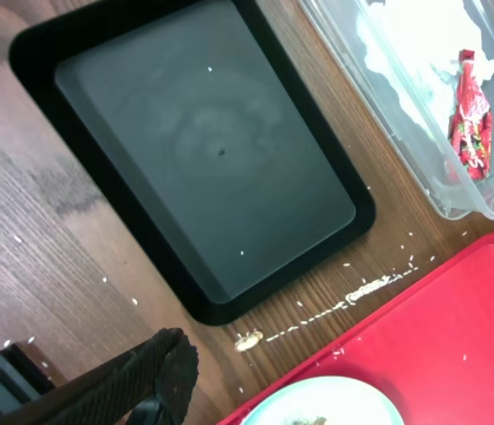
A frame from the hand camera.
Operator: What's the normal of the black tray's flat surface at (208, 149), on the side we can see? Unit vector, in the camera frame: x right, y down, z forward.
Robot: (-0.04, 0.00, -1.00)
